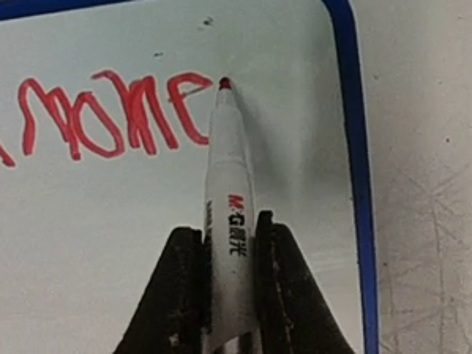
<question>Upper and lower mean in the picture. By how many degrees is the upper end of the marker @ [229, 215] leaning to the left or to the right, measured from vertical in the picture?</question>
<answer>1° left</answer>
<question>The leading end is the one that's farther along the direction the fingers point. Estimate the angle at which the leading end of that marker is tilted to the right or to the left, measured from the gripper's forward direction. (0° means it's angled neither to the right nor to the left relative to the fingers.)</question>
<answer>1° left</answer>
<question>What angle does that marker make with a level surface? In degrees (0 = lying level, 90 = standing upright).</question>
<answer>31°</answer>
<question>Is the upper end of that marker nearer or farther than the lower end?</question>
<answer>farther</answer>
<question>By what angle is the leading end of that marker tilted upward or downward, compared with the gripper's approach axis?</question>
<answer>11° down</answer>
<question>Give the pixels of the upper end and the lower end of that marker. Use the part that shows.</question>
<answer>[226, 78] and [232, 353]</answer>
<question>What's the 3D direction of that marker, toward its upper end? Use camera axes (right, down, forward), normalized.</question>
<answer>x=-0.02, y=-0.59, z=0.81</answer>
